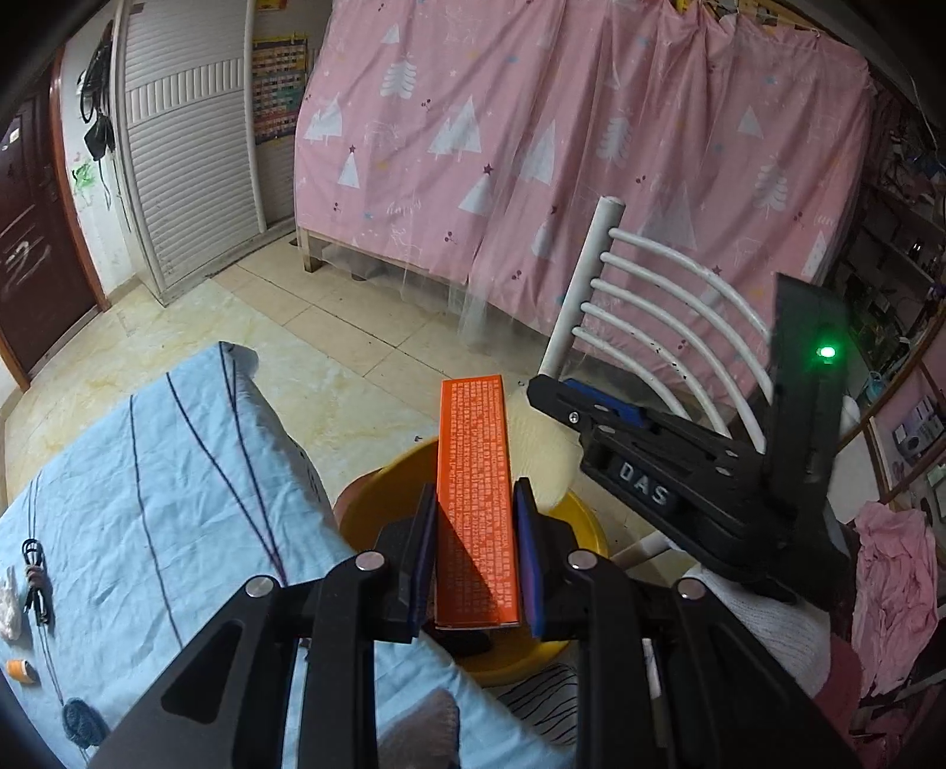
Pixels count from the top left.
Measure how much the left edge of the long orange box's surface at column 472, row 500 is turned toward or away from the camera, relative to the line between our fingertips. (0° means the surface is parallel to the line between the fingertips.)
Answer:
8 degrees away from the camera
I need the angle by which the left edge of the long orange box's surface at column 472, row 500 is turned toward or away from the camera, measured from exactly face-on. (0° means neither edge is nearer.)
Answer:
8 degrees away from the camera
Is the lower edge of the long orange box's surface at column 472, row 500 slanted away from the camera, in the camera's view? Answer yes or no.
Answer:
no
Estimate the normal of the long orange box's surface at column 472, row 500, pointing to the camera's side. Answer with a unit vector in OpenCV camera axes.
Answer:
x=-0.12, y=-0.67, z=-0.73
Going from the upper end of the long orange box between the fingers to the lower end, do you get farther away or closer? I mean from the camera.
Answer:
closer
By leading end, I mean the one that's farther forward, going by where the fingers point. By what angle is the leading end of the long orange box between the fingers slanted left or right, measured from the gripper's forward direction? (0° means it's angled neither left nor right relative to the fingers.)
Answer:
2 degrees left
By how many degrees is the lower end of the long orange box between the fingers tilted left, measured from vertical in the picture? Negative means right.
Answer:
-2
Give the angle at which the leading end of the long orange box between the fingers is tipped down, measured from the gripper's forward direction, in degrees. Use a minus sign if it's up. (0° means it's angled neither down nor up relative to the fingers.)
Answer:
-35
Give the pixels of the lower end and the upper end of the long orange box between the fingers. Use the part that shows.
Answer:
column 479, row 629 and column 471, row 376
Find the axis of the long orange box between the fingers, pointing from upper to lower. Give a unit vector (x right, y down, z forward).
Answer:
x=0.02, y=0.74, z=-0.67
